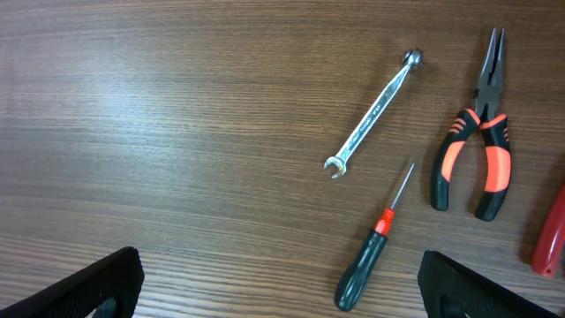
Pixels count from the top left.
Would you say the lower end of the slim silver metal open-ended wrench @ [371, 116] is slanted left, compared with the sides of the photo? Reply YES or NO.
YES
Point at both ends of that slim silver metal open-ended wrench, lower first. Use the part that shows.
[328, 174] and [420, 49]
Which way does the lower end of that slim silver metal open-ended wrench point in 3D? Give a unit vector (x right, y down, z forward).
(-0.54, 0.80, 0.26)
